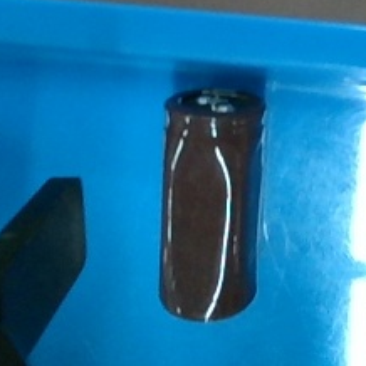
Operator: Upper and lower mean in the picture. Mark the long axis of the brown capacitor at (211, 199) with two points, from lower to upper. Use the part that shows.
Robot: (207, 321) and (215, 89)
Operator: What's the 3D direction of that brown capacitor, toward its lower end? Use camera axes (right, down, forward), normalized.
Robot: (0.00, 0.93, 0.37)
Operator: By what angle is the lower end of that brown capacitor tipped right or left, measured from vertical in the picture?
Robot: Left by 2°
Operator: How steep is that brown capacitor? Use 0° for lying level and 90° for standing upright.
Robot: 1°
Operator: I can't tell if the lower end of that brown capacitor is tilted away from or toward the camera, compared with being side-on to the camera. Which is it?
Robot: Away from the camera
